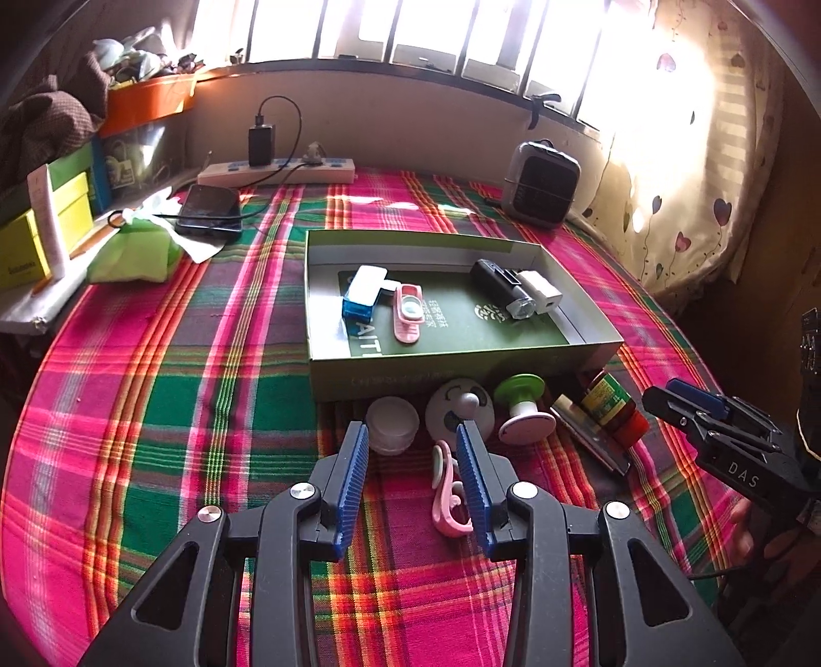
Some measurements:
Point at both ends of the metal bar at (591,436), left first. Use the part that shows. (555,400) and (627,472)
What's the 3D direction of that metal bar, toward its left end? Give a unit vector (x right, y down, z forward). (-0.62, -0.61, 0.50)
